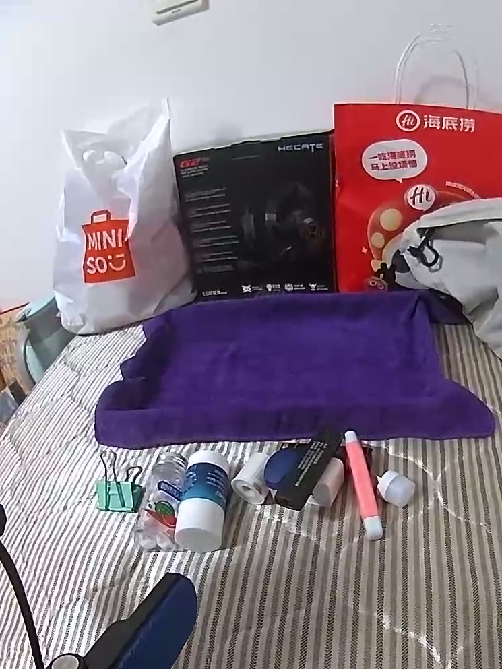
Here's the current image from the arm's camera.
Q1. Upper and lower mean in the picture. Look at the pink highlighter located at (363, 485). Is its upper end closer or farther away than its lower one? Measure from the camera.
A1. Farther away

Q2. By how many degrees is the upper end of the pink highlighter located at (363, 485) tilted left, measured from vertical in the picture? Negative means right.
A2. 14

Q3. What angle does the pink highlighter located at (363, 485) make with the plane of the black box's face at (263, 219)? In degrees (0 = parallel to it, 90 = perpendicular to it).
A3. 69°

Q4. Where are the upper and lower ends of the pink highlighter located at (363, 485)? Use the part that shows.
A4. (349, 430) and (376, 540)

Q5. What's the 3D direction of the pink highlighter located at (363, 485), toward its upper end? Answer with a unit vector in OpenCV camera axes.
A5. [-0.05, -0.68, 0.74]

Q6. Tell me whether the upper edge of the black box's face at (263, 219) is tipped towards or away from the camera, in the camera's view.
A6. Towards

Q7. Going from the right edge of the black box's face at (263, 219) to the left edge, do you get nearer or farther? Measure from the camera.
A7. Farther

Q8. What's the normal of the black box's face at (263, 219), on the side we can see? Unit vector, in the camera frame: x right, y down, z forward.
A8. [-0.27, 0.52, -0.81]

